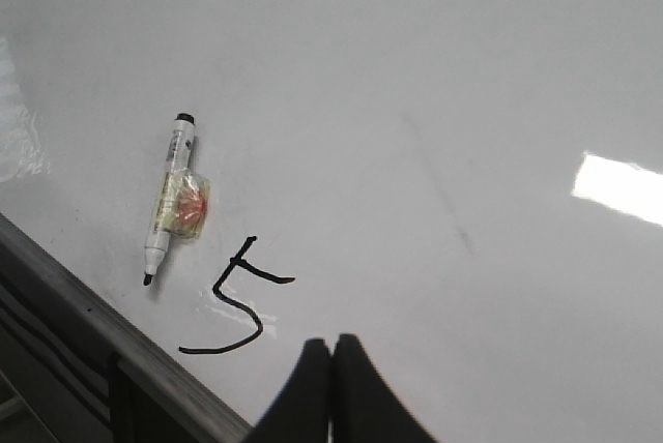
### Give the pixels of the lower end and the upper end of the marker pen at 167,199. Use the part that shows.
146,285 and 187,114

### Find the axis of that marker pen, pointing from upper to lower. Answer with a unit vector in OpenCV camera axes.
x=-0.15, y=0.95, z=-0.27

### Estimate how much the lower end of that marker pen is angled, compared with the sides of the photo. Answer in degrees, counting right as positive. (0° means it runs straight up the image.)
-13

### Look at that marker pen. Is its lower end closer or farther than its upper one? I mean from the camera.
closer

